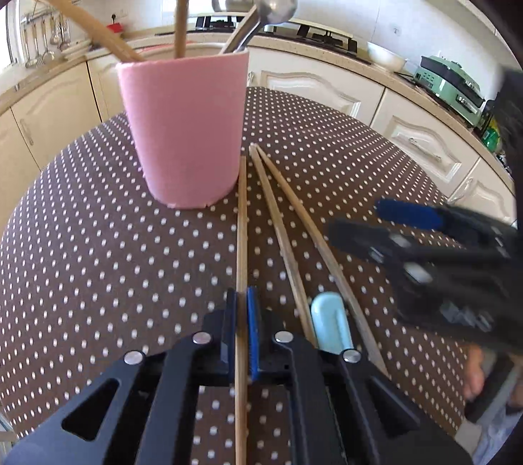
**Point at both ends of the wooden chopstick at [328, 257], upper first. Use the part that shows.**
[256, 144] and [383, 377]

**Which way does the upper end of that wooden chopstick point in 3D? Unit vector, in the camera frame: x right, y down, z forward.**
(-0.38, -0.79, 0.49)

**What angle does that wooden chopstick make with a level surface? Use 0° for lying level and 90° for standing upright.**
0°

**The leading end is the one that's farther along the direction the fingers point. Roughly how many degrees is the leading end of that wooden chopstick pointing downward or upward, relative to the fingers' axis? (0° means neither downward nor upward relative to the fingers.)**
upward by 43°

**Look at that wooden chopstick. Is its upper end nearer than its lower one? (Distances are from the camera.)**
no

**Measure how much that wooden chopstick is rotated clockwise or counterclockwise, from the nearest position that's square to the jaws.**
counterclockwise by 27°

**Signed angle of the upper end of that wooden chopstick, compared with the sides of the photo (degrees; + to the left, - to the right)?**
29

